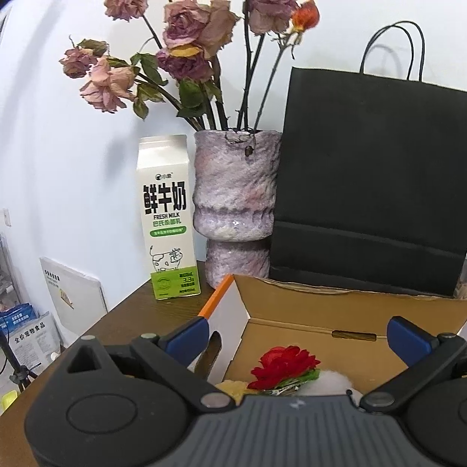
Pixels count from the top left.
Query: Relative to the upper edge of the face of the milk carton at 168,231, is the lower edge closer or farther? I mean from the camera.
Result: Farther
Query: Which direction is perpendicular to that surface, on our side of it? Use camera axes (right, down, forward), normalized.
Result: (0.22, 0.32, -0.92)
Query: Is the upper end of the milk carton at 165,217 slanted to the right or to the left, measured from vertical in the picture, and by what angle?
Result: To the left by 7 degrees
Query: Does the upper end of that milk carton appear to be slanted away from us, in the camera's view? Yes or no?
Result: No
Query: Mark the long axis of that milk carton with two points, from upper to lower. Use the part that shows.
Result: 159,136 and 179,298
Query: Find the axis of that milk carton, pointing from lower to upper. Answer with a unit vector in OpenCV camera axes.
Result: (-0.06, -0.94, -0.32)
